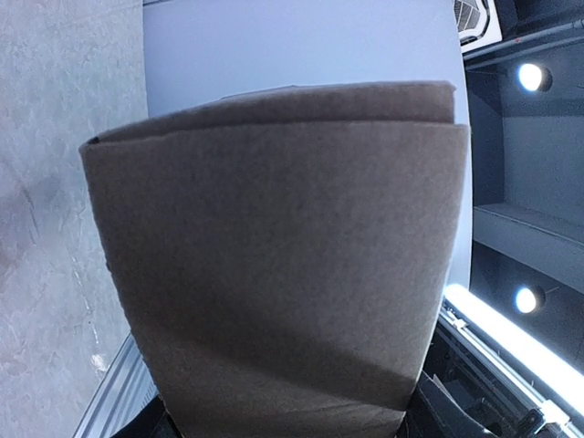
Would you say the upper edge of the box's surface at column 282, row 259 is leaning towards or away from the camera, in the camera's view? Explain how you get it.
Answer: Normal (right, down, forward): [0.07, 0.33, -0.94]
Result: Towards
